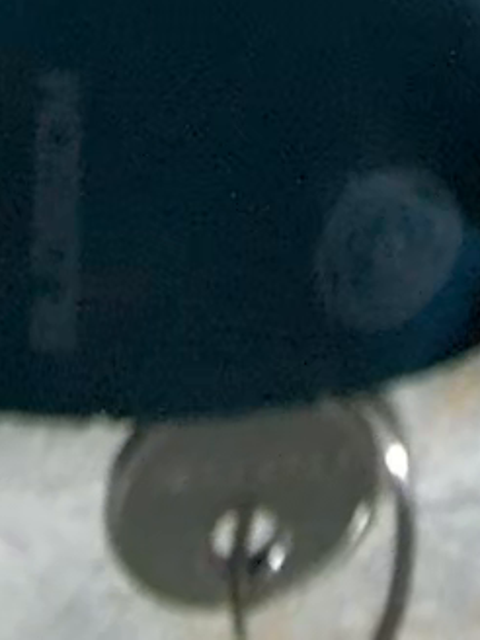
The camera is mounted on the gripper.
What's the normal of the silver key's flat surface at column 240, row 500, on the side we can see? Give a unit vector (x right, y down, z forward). x=0.06, y=0.72, z=-0.69
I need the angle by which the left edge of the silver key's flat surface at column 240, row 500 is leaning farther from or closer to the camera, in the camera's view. 6° closer to the camera
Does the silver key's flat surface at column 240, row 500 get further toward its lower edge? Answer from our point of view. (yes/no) yes
